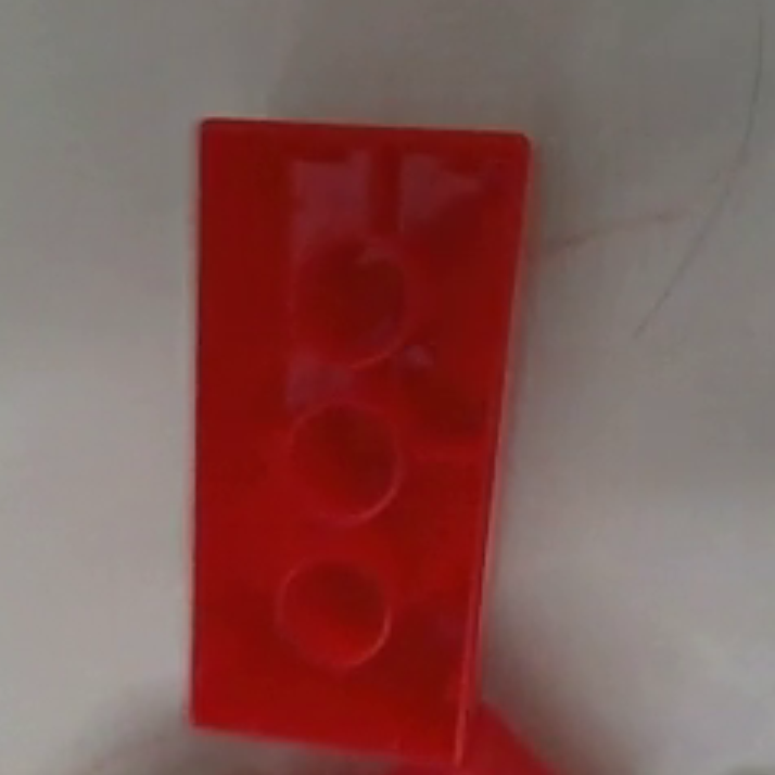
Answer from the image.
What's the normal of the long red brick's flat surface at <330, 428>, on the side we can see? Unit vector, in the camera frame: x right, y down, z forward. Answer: [-0.18, 0.13, -0.97]
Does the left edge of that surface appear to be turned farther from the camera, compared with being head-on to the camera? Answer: Yep.
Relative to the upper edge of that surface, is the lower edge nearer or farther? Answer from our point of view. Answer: Farther.
